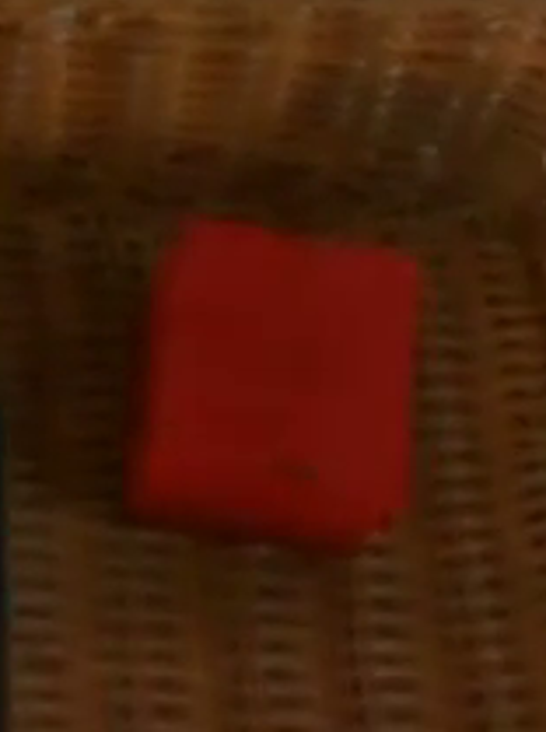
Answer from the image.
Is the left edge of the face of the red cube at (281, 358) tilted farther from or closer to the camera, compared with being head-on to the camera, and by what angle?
closer to the camera by 12°
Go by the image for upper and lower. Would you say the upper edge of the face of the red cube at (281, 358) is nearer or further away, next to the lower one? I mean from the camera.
further away
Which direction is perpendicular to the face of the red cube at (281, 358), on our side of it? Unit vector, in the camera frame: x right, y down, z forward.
x=0.19, y=-0.29, z=-0.94
